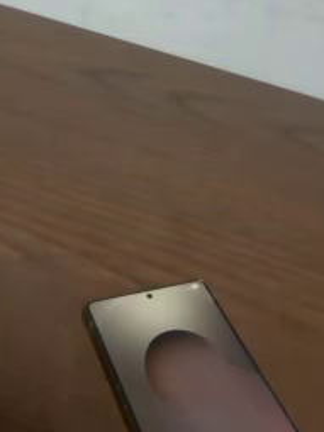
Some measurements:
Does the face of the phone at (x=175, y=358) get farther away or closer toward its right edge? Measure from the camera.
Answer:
farther away
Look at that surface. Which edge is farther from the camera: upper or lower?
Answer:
upper
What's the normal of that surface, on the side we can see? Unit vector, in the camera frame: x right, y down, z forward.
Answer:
(0.29, -0.71, -0.64)
